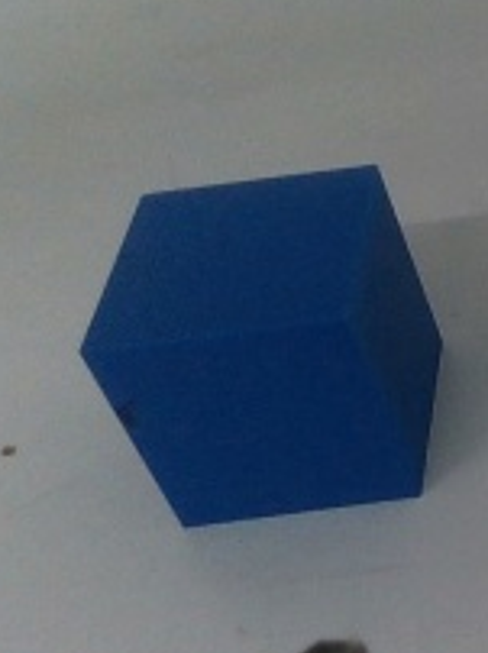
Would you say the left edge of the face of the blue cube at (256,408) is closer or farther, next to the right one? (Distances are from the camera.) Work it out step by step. Normal (right, down, forward): x=-0.12, y=0.68, z=-0.73
Result: farther
